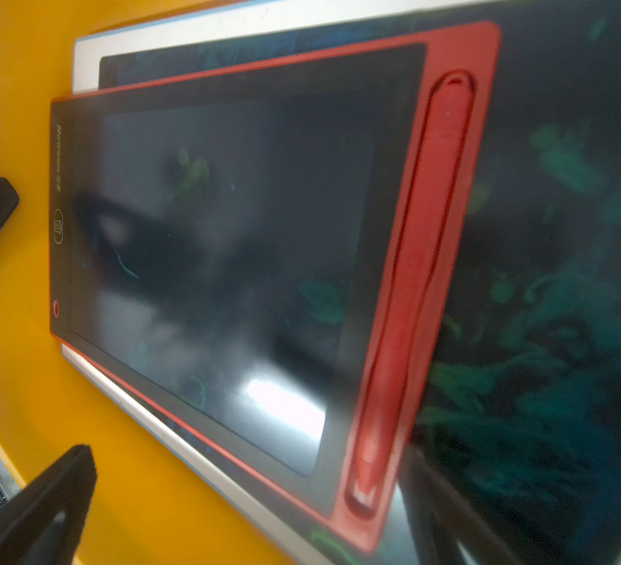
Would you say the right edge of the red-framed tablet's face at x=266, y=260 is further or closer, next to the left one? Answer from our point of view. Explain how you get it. Normal (right, down, forward): [-0.42, 0.09, -0.90]
Result: closer
